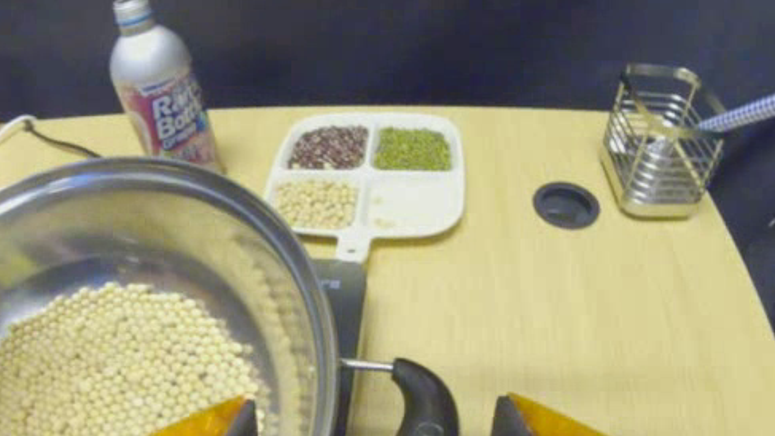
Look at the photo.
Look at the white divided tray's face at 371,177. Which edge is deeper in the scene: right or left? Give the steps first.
Normal (right, down, forward): [-0.11, -0.69, -0.71]
Result: The left edge
